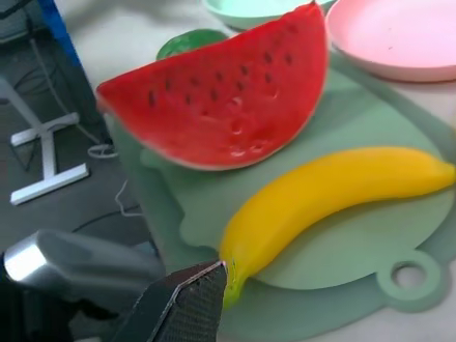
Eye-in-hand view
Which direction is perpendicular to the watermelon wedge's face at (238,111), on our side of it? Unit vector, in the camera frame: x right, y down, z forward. [0.25, 0.11, -0.96]
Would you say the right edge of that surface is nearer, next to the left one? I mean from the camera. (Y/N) N
